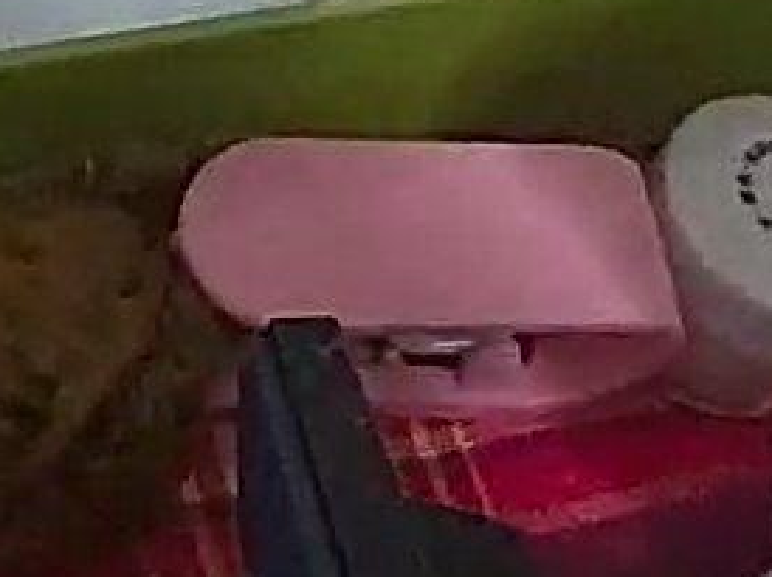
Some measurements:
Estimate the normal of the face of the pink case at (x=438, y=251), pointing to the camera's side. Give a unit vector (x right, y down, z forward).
(0.45, -0.38, -0.81)
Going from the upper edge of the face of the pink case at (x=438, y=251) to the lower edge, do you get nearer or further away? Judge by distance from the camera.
nearer
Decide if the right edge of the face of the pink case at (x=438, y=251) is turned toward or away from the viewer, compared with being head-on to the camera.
away
